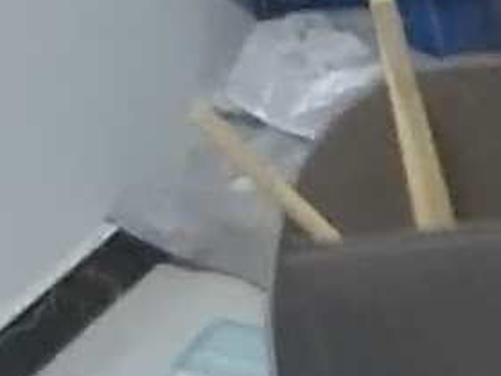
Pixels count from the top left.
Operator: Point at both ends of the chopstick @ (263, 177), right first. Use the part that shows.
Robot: (333, 243) and (193, 109)
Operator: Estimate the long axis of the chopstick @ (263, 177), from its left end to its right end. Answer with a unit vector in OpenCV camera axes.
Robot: (0.72, 0.68, 0.18)
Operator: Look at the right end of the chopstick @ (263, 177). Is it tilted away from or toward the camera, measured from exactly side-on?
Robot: away
